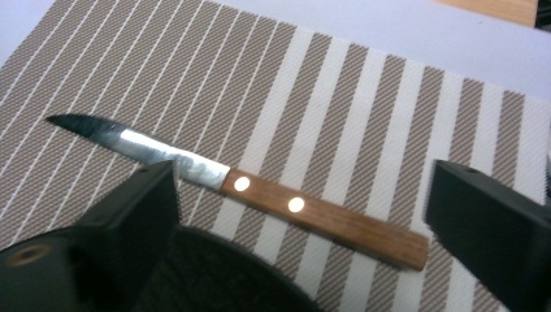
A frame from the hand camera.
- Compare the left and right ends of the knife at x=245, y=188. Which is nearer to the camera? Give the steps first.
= Ends: left x=51, y=110; right x=426, y=260
Axis, right to left (right, down, forward): [-0.92, -0.33, 0.21]
Result: Right
